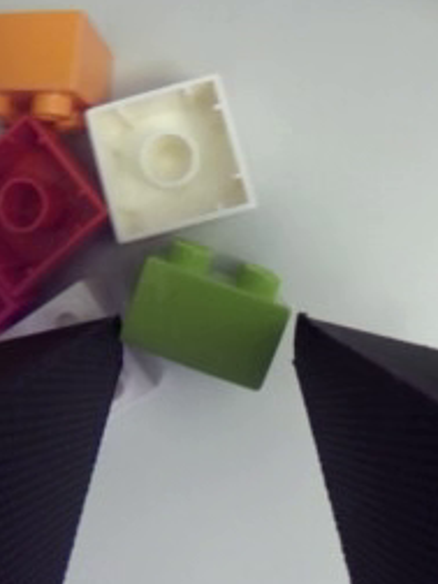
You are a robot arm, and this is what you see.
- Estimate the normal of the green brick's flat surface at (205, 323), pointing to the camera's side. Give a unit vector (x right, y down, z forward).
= x=-0.07, y=0.18, z=-0.98
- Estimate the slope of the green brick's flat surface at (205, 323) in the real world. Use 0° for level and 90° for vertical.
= 4 degrees
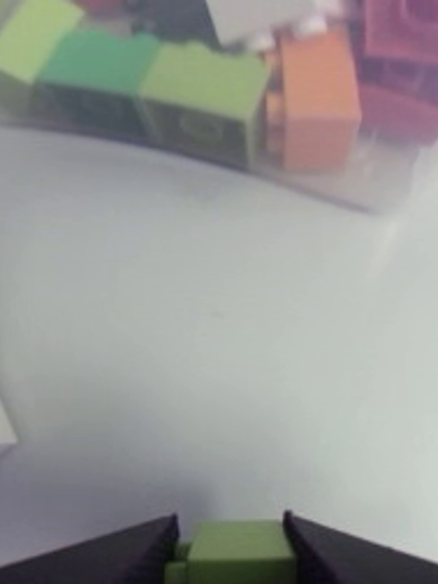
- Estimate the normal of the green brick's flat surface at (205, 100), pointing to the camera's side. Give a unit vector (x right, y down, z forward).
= x=-0.30, y=0.94, z=-0.15
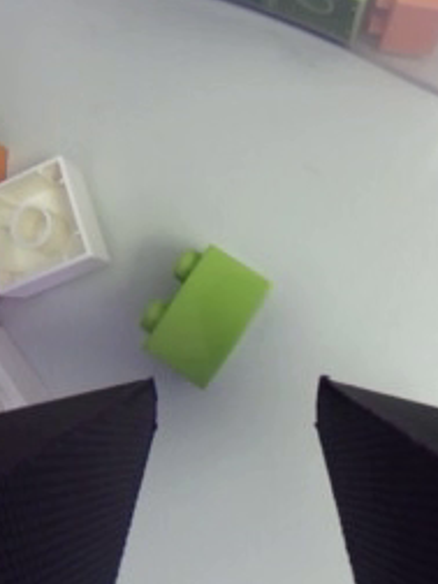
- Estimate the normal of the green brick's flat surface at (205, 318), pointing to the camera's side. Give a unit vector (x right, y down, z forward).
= x=-0.06, y=-0.04, z=-1.00
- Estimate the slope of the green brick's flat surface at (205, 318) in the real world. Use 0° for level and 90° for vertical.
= 1 degree
